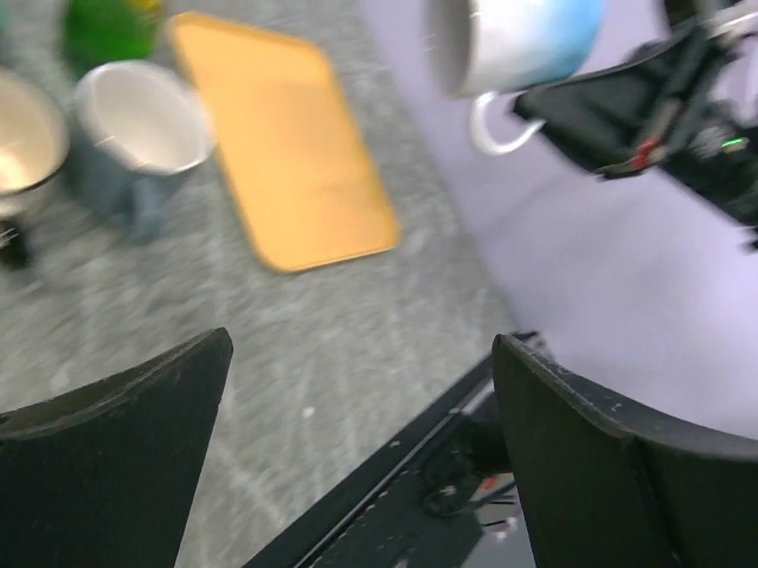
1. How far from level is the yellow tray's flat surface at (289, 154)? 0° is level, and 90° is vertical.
0°
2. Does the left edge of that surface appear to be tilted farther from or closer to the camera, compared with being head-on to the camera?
Closer to the camera
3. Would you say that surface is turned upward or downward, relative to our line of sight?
Upward
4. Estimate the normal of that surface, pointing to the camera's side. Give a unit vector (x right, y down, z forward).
x=0.66, y=-0.34, z=-0.66
